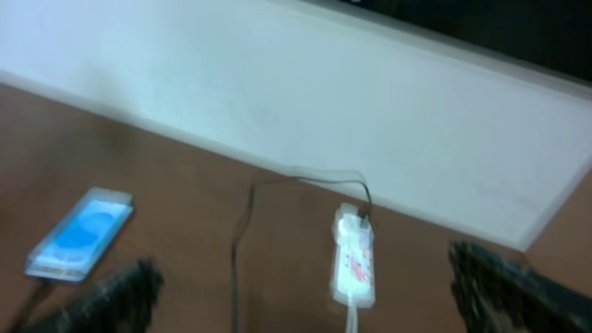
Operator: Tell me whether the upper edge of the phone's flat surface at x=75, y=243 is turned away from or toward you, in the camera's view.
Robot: away
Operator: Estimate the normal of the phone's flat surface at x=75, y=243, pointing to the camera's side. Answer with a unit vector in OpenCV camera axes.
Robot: [0.23, -0.80, -0.55]
